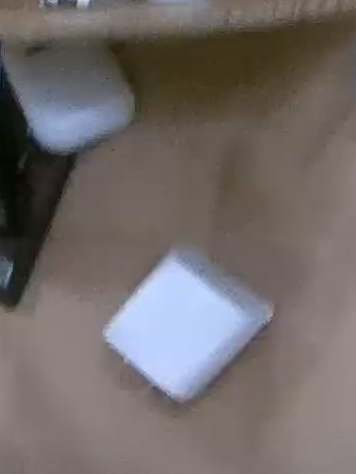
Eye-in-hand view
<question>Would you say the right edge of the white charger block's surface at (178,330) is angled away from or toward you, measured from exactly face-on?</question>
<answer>Toward me</answer>
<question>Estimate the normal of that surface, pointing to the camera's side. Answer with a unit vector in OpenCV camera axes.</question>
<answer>(-0.31, 0.03, -0.95)</answer>
